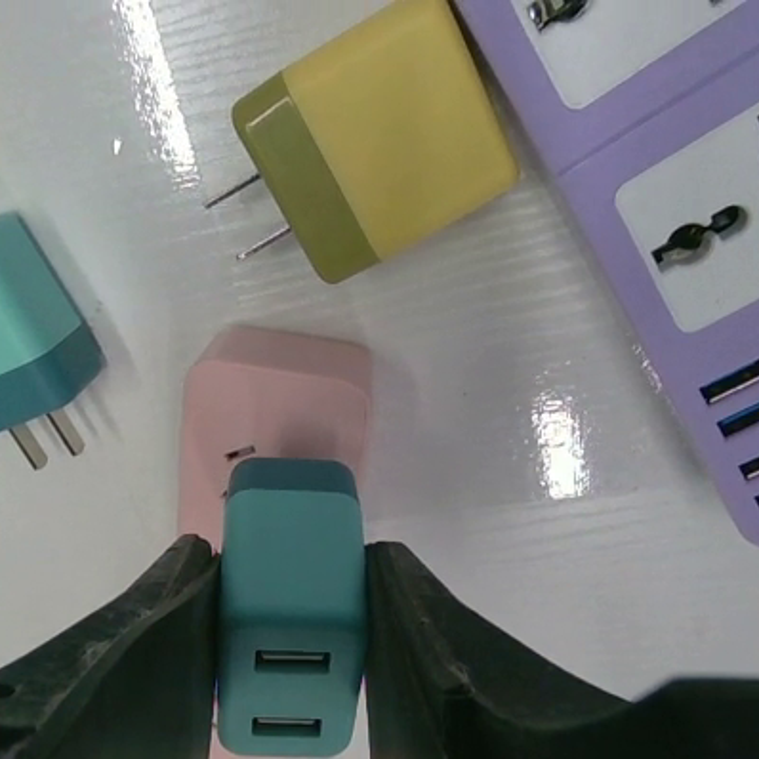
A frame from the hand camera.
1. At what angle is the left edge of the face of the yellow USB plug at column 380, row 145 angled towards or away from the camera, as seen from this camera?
1 degree away
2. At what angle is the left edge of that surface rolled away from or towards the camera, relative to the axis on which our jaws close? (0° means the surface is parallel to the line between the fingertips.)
6 degrees away
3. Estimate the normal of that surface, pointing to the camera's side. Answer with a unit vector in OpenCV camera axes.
(-0.03, 0.41, -0.91)
